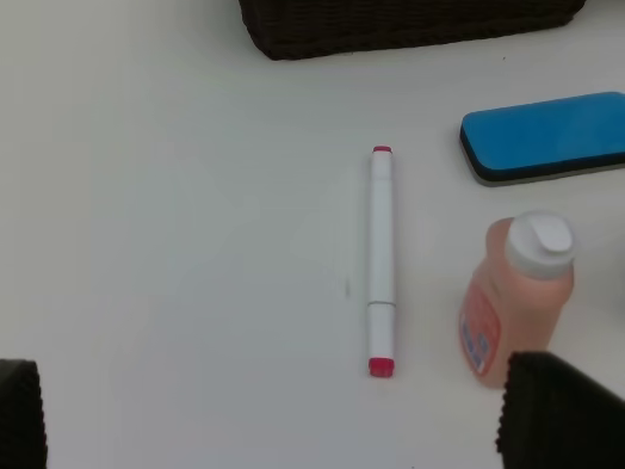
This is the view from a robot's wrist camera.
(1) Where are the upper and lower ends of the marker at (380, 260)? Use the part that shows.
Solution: (381, 146) and (380, 377)
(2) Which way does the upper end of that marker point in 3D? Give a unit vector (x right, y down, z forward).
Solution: (0.06, -0.80, 0.60)
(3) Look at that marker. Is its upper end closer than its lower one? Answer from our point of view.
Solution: No
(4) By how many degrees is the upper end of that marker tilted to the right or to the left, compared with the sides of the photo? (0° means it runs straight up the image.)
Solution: 0°
